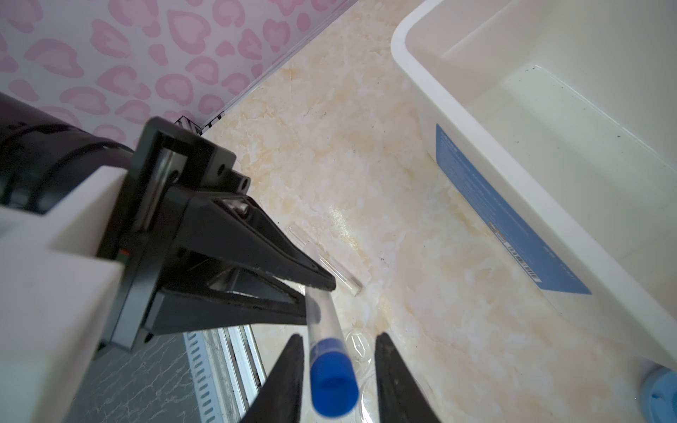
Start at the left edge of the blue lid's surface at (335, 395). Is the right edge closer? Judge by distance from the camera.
nope
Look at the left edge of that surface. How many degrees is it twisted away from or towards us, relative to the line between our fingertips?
6° towards us
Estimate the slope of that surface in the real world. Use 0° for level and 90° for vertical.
29°
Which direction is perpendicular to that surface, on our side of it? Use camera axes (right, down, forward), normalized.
[0.13, -0.05, -0.99]
